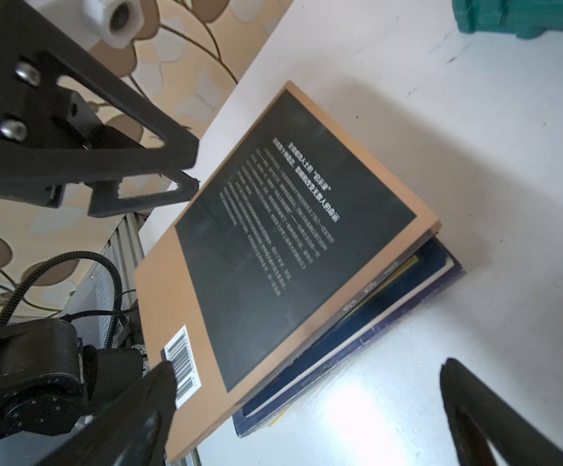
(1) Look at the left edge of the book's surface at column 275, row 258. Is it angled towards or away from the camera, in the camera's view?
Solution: away
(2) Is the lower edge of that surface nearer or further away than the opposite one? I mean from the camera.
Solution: nearer
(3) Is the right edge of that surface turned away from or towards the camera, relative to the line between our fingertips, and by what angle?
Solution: 31° towards
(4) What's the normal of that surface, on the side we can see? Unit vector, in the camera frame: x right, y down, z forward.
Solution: (-0.58, -0.28, -0.77)
